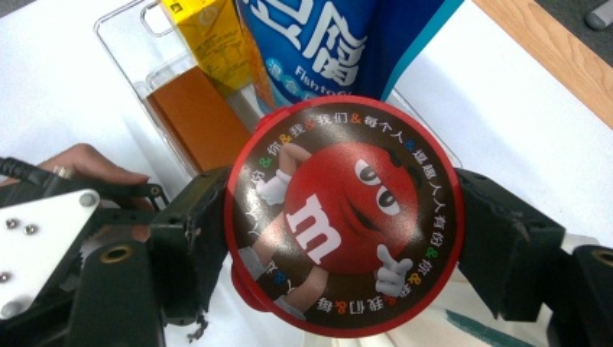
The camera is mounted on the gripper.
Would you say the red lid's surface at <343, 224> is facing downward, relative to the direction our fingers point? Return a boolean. false
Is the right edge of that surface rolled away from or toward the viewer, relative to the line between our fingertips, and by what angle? toward the viewer by 1 degree
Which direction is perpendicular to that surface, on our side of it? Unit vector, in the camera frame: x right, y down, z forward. x=-0.01, y=-0.06, z=-1.00
